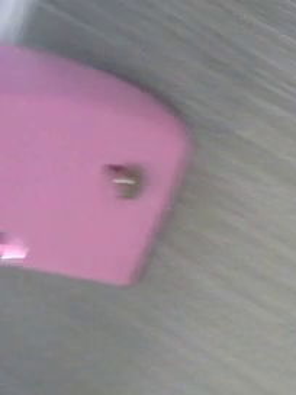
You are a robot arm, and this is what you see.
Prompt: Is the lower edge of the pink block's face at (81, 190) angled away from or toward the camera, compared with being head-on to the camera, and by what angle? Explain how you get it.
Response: Normal (right, down, forward): [0.56, 0.37, -0.74]
Result: away from the camera by 26°

